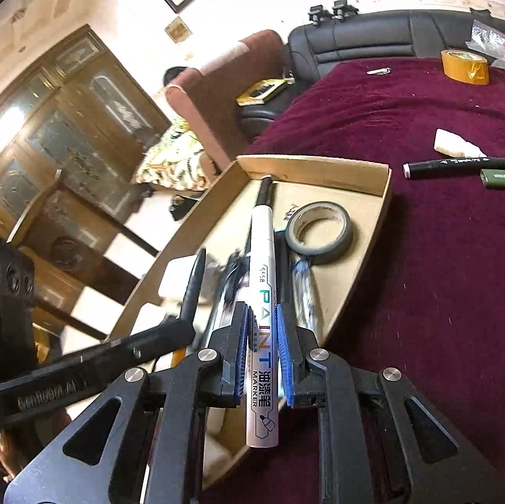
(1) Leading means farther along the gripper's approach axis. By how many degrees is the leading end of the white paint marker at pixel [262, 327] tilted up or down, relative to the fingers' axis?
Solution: up by 39 degrees
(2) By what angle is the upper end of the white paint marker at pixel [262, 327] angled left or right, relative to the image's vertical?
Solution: 0 degrees
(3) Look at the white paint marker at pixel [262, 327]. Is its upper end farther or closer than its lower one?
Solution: farther
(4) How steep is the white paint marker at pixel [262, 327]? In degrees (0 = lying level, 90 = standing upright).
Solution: 1 degree
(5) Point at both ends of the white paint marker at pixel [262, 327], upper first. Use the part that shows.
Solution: [261, 204] and [263, 448]
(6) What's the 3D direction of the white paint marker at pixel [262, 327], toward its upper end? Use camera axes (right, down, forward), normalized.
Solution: [0.02, -0.80, 0.60]
